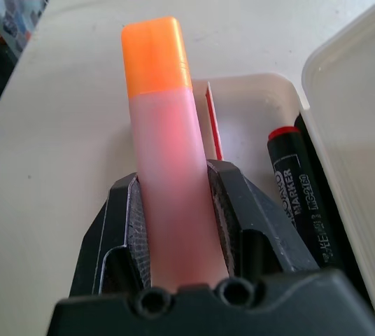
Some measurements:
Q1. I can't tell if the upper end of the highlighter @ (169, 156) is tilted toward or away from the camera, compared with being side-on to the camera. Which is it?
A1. Away.

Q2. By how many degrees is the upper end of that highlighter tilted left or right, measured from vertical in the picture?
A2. 8° left.

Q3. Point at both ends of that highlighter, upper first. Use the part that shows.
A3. (149, 20) and (188, 289)

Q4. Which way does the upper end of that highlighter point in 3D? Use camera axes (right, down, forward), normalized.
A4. (-0.15, -0.97, 0.19)

